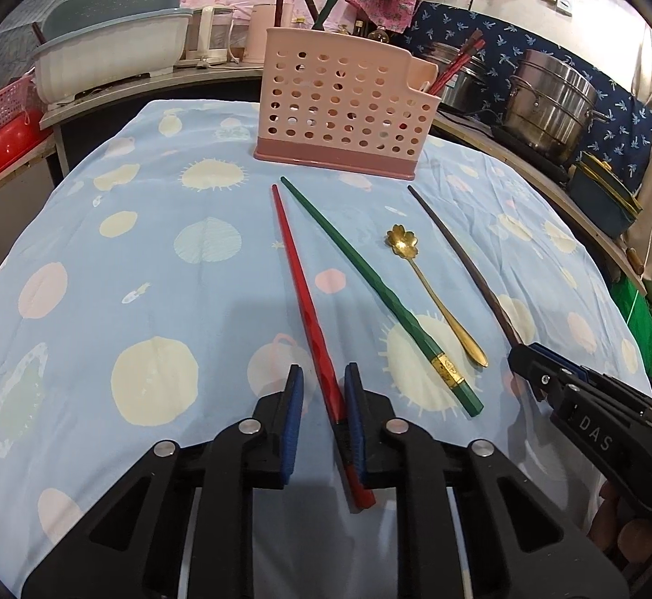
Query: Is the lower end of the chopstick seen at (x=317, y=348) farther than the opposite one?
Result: nope
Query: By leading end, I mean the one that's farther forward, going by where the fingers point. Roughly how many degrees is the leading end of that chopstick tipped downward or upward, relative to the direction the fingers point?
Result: 36 degrees upward
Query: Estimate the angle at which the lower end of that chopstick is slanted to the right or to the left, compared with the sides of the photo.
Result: 15 degrees to the right
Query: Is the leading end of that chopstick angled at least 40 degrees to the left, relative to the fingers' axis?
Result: nope
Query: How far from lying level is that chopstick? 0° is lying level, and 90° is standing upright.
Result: 1 degree
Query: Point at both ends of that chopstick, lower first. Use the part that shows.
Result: (x=364, y=509) and (x=275, y=184)
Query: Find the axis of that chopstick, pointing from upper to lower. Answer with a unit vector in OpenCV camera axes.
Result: (0.25, 0.76, -0.60)
